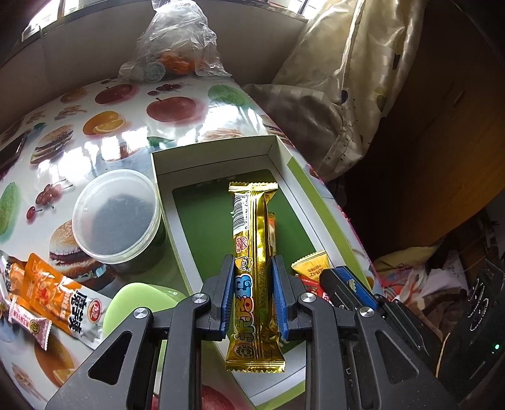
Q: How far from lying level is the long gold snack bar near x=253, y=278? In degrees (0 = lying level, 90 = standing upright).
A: 7 deg.
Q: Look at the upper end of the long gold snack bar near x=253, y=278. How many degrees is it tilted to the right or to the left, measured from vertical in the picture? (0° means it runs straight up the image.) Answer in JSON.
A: {"direction": "left", "degrees": 1}
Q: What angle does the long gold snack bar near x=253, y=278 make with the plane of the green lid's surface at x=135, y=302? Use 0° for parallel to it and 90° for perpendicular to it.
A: 4 deg.
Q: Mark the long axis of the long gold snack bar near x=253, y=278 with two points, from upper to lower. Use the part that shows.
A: x=251, y=181 and x=255, y=374
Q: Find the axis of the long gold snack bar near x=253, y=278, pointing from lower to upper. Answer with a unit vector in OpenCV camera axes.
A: [-0.02, -0.91, 0.41]
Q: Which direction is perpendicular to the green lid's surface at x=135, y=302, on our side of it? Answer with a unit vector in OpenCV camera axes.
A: [0.38, -0.45, -0.81]
